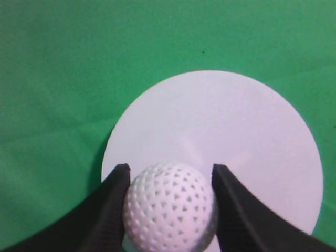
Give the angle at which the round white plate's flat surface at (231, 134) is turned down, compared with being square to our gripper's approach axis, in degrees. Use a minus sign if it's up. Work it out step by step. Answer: Normal (right, down, forward): [-0.13, -0.01, -0.99]
Fingers: [0.01, -0.39, 0.92]
Result: -24
